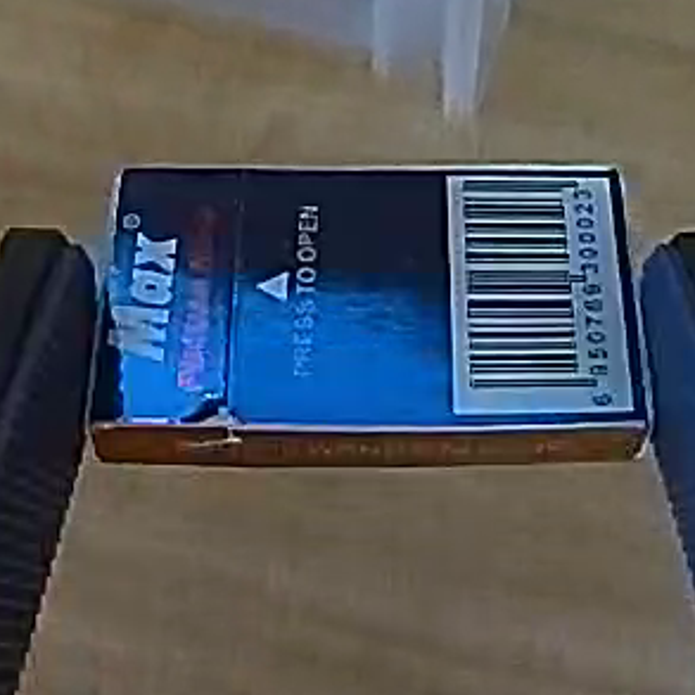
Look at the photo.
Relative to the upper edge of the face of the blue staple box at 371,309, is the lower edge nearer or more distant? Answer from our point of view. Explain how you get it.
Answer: Normal (right, down, forward): [-0.02, -0.46, -0.89]
Result: Nearer
